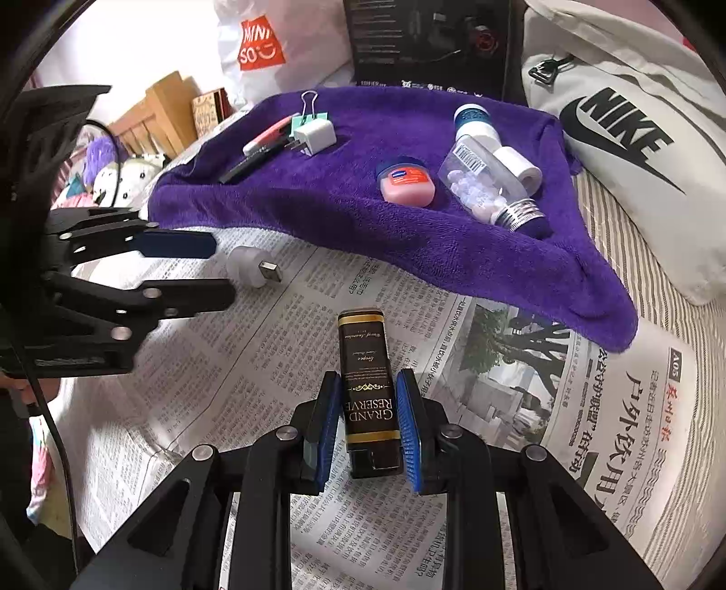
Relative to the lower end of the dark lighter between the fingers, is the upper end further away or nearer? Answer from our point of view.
Further away.
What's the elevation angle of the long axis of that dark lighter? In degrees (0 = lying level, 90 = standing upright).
0 degrees.
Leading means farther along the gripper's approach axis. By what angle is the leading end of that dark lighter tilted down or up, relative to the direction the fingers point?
45 degrees up.
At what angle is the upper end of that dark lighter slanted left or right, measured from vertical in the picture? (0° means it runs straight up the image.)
5 degrees left.
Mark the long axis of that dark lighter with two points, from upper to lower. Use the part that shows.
(362,309) and (376,477)
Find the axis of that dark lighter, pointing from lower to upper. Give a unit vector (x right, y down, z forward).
[-0.07, -0.84, 0.54]
